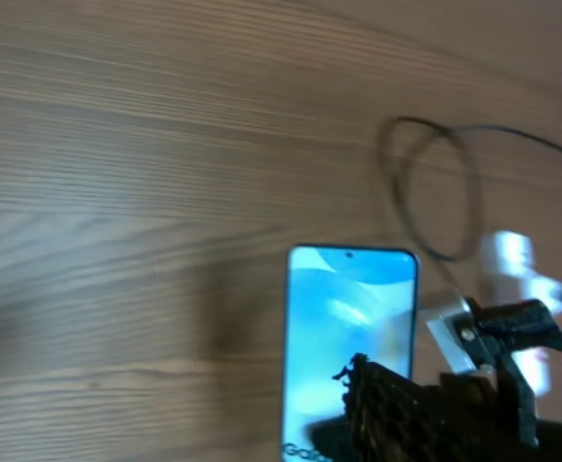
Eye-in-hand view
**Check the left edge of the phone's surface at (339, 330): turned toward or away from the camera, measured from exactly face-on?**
Toward

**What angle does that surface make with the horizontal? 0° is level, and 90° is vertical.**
31°

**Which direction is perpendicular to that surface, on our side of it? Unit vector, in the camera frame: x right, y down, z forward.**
x=0.21, y=0.03, z=-0.98

